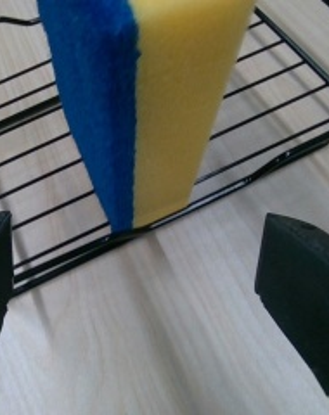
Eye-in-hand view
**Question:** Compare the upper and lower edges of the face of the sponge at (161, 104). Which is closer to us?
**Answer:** upper

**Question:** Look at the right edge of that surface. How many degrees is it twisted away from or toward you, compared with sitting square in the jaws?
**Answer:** away by 20 deg

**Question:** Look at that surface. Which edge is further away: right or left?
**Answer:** right

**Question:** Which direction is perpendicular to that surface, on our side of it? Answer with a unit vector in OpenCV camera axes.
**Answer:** [0.41, 0.84, -0.36]

